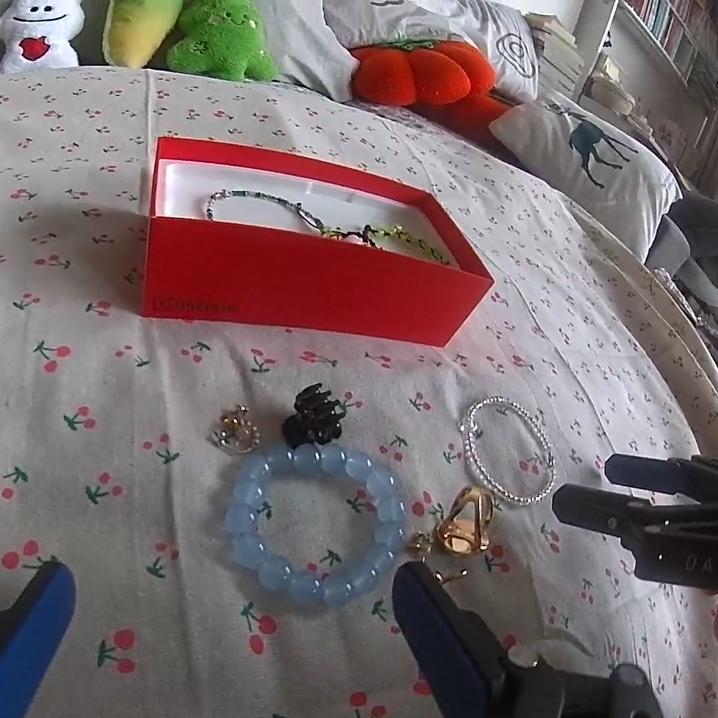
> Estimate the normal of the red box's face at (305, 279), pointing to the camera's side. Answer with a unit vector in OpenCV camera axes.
[0.25, 0.76, -0.60]
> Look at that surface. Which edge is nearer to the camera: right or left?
left
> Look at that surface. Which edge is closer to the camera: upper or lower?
upper
